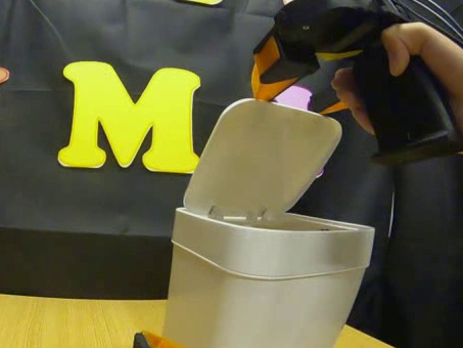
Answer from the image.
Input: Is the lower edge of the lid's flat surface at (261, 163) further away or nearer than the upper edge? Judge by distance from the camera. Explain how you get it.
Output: Normal (right, down, forward): [0.33, 0.51, -0.79]
Result: further away
